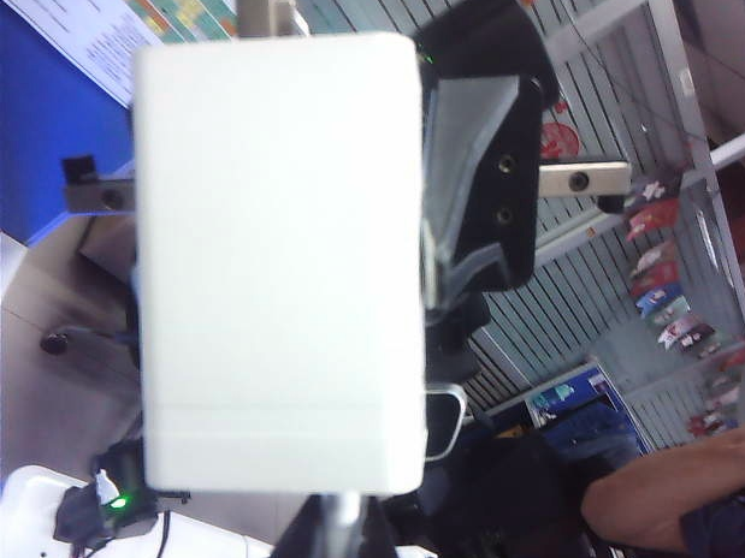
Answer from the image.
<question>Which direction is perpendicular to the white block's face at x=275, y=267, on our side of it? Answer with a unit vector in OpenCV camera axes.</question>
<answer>(-0.08, 0.10, -0.99)</answer>
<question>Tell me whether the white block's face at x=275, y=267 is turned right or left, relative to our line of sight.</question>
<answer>left</answer>
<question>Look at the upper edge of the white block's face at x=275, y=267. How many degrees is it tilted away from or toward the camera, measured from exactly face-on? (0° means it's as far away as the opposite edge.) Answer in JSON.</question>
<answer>{"direction": "toward", "degrees": 5}</answer>
